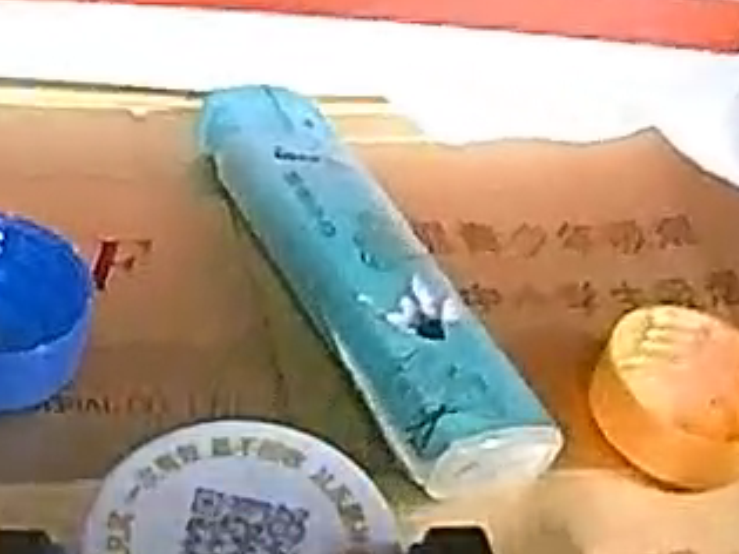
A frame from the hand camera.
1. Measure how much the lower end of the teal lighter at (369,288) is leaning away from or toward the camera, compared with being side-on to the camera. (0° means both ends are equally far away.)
36 deg toward
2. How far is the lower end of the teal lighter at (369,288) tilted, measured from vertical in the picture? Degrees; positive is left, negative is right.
-35
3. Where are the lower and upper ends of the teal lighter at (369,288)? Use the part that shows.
(511,495) and (225,81)
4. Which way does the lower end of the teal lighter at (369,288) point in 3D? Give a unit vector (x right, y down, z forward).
[0.47, 0.67, -0.58]
